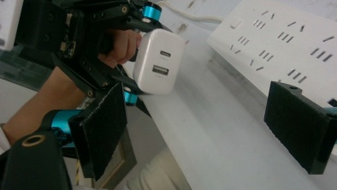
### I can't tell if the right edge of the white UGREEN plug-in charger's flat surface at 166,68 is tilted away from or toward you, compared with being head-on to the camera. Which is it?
Away

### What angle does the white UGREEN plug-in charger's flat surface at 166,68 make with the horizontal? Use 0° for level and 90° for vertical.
71 degrees

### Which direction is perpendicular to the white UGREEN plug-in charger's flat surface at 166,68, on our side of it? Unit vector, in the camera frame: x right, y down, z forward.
x=0.22, y=0.19, z=-0.95

